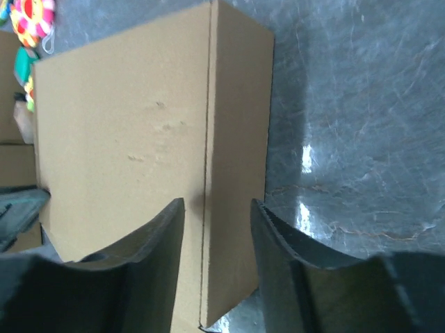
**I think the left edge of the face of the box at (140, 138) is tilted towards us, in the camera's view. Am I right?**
No

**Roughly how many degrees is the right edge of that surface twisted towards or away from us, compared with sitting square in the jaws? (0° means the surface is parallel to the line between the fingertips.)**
Towards by 39°

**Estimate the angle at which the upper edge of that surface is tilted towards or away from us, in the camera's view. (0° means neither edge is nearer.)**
Towards by 1°

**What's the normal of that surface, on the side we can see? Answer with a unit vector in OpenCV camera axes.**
(-0.62, 0.08, -0.78)

